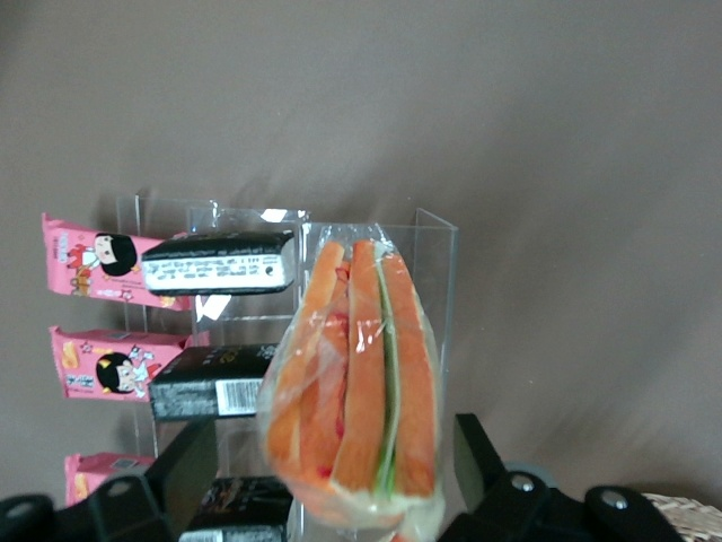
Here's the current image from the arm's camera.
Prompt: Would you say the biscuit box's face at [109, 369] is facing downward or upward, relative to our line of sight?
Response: down

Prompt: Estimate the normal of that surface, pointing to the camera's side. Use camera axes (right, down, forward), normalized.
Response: [-0.06, 0.20, -0.98]

